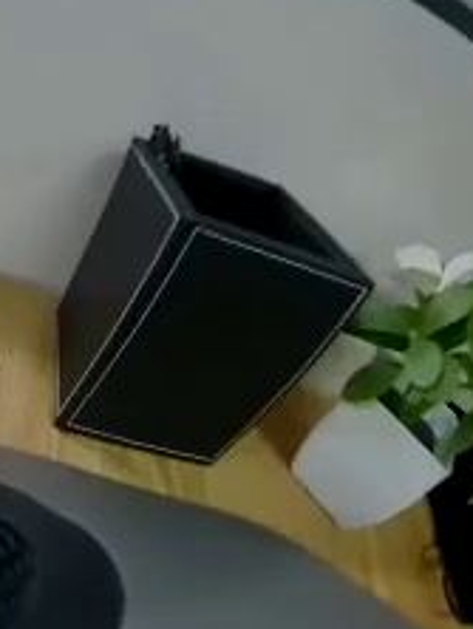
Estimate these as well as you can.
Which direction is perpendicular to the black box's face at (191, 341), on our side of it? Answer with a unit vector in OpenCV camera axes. [0.30, 0.63, -0.72]
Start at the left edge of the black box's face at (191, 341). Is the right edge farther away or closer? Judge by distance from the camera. Farther away
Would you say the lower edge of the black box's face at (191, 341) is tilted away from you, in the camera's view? Yes
